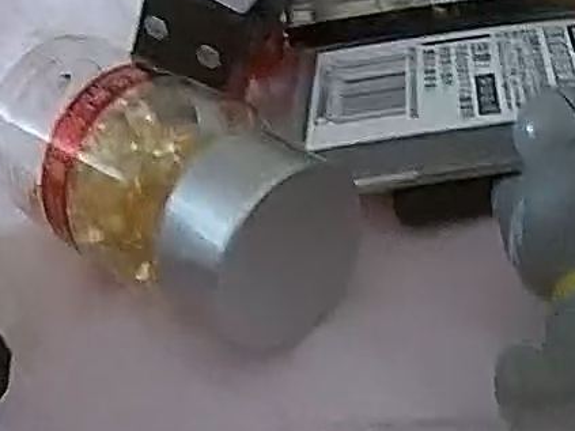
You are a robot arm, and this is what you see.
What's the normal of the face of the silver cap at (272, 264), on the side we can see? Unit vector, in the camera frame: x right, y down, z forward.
[0.66, 0.37, -0.65]

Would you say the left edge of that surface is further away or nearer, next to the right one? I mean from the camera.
Nearer

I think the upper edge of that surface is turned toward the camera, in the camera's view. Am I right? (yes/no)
Yes

